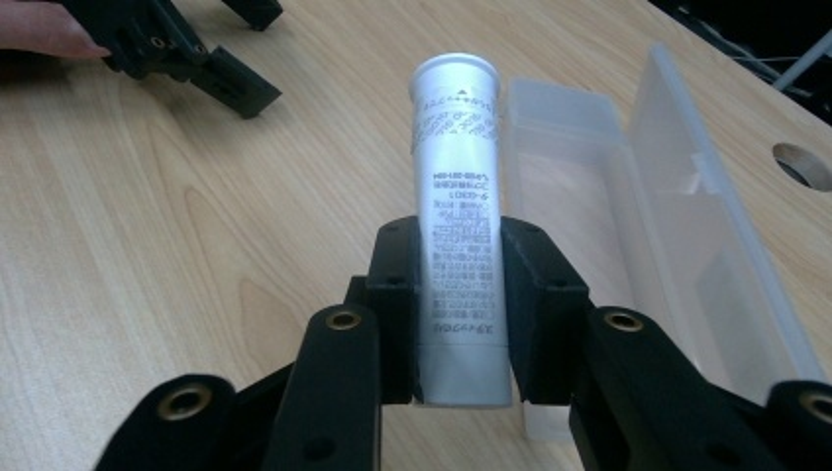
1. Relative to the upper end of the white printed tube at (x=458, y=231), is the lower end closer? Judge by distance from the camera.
yes
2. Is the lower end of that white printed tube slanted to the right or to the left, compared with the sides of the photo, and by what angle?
right by 2 degrees
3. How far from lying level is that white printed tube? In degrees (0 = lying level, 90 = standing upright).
16 degrees
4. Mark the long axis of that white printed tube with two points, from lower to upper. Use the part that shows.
(x=464, y=407) and (x=452, y=54)
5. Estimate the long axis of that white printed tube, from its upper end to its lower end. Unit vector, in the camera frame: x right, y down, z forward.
x=0.00, y=0.95, z=-0.31
